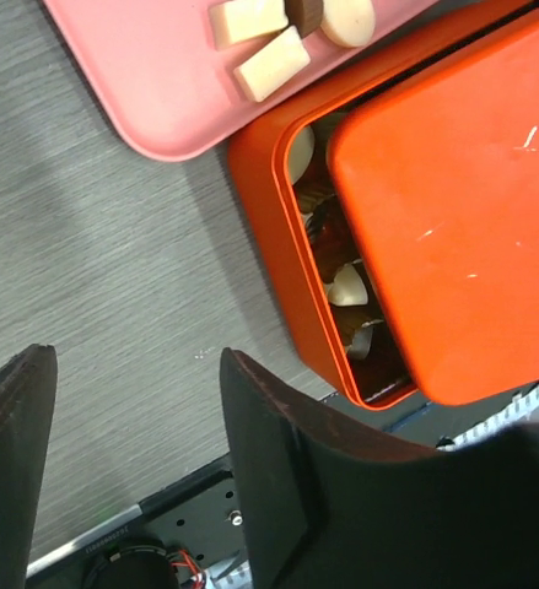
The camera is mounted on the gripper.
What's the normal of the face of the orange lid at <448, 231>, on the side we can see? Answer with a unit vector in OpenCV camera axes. [0.42, 0.33, -0.84]
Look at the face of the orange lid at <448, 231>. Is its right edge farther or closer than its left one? Farther.
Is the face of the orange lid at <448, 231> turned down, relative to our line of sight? Yes.
